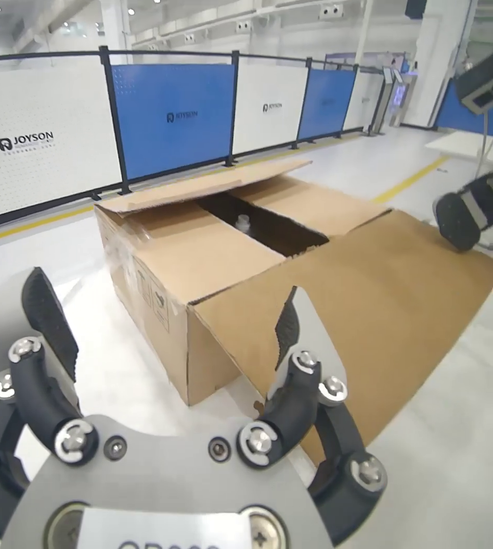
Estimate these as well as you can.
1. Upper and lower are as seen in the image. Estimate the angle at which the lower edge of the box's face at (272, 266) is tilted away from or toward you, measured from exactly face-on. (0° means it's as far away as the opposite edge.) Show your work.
Normal (right, down, forward): (0.18, -0.77, -0.61)
Result: 54 degrees toward me
